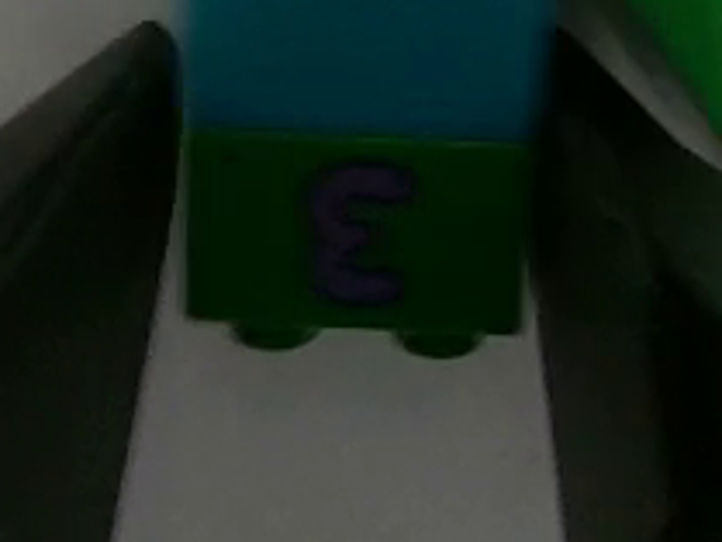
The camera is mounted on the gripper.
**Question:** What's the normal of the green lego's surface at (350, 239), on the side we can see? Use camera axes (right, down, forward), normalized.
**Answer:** x=-0.04, y=0.46, z=-0.89

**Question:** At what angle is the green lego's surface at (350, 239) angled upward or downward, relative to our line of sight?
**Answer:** Down by 26 degrees.

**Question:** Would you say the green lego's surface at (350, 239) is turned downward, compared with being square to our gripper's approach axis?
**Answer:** No.

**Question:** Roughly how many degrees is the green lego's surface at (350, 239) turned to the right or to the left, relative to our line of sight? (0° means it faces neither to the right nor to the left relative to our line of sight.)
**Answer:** Left by 3 degrees.

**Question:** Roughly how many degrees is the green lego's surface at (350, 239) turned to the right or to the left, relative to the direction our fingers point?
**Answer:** Left by 1 degree.

